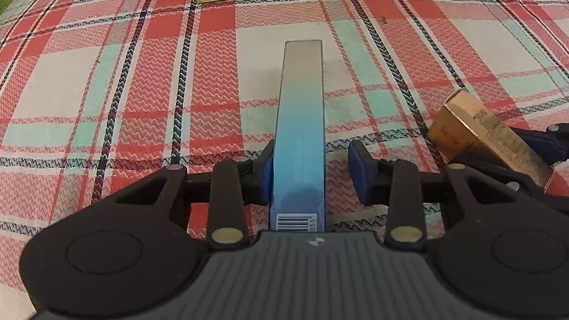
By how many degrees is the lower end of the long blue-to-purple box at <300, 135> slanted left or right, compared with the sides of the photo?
left by 2°

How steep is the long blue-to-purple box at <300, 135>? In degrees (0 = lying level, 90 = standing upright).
2°

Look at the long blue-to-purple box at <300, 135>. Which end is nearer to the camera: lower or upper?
lower

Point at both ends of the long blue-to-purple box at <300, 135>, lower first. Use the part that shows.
<297, 231> and <304, 39>

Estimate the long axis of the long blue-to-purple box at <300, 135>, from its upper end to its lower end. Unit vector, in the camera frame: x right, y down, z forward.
x=-0.07, y=0.86, z=-0.50

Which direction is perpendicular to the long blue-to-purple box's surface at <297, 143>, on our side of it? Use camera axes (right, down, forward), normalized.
x=-0.04, y=-0.50, z=-0.86

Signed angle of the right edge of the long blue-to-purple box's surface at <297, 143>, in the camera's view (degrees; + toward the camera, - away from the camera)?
0

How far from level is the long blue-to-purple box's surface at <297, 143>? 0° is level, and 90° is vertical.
2°

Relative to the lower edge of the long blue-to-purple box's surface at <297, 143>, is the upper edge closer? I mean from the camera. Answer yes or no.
no

